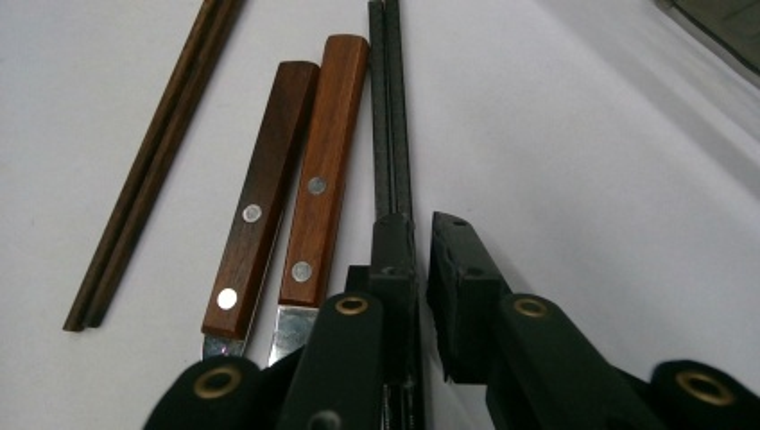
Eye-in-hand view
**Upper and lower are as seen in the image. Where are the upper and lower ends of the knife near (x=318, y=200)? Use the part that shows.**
(x=348, y=33) and (x=288, y=365)

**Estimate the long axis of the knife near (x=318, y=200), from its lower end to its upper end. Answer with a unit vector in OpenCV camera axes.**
[0.12, -0.94, 0.31]

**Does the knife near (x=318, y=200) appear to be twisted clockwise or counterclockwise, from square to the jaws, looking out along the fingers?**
CW

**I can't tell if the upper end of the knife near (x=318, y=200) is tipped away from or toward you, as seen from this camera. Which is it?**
away

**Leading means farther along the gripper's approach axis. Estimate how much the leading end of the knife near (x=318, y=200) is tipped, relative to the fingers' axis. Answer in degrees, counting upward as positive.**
54

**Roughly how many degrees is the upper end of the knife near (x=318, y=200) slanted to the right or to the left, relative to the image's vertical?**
right by 10 degrees

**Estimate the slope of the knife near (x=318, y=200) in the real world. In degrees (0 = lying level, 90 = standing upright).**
2 degrees

